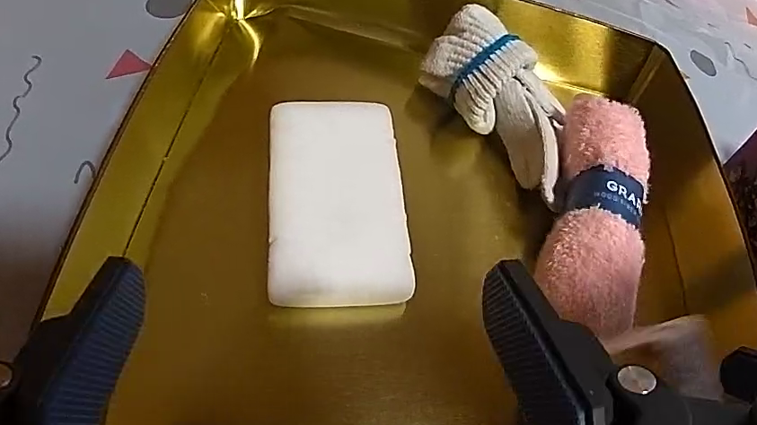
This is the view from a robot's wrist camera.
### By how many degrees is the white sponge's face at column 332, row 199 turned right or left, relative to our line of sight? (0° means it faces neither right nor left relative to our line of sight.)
right by 7°

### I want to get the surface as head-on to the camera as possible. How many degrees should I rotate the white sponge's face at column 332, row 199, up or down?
turn it down by 32°

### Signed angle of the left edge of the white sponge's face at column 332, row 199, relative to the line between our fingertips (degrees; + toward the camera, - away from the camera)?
3

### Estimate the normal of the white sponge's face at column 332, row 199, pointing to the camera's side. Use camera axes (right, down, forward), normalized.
x=0.17, y=-0.51, z=-0.84

